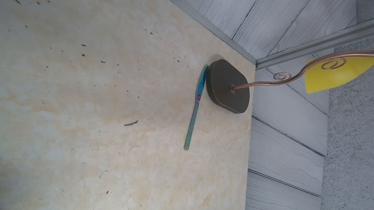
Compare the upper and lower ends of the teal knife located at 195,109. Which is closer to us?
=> The lower end
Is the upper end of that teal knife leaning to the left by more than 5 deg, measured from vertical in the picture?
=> No
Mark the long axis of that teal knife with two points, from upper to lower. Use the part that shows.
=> 206,65 and 186,150
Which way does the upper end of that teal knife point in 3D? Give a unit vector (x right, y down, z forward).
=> x=0.23, y=-0.91, z=0.33
